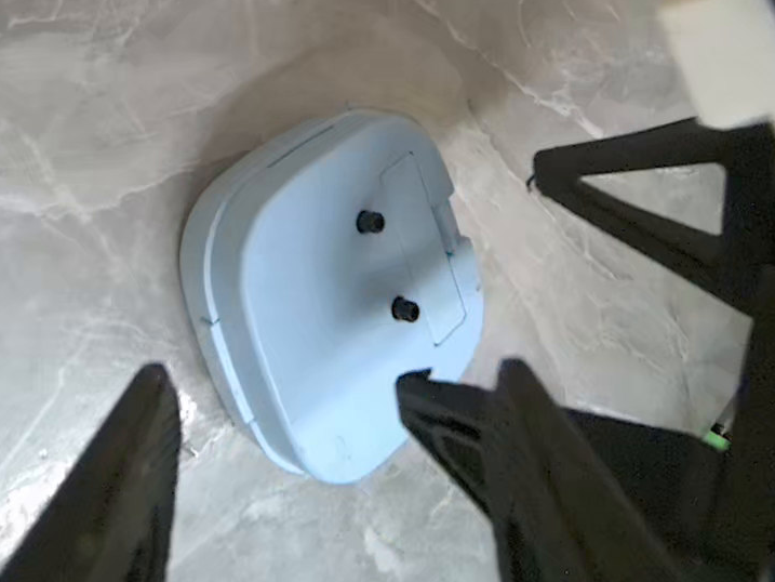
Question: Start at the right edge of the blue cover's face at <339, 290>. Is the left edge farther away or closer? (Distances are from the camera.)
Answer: Closer.

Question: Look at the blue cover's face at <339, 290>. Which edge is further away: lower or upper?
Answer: Lower.

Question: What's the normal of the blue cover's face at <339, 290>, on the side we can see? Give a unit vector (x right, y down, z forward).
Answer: x=0.65, y=0.12, z=-0.75

